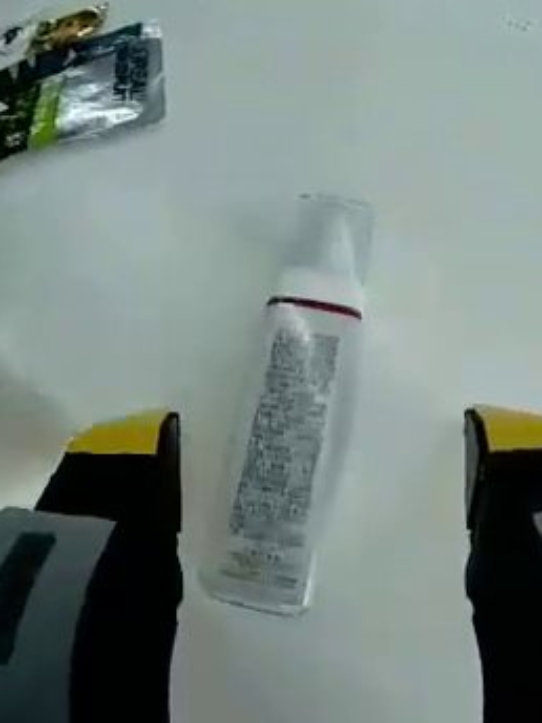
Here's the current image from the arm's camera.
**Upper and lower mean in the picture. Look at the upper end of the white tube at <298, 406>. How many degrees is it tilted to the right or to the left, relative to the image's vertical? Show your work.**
Ends: upper <343, 199>; lower <251, 608>
Result: Right by 13°

